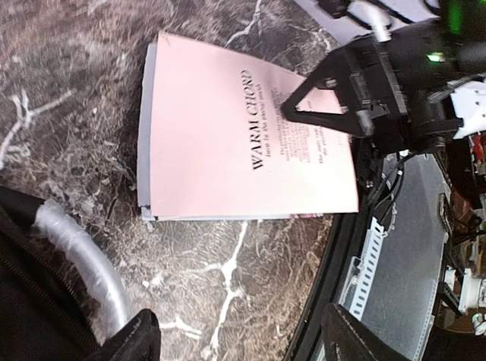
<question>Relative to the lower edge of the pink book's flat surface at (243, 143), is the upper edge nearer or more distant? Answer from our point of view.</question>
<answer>More distant</answer>
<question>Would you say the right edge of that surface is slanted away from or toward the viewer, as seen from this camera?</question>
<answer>Away</answer>
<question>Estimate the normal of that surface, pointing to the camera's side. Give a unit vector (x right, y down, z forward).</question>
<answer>[0.48, -0.23, -0.85]</answer>
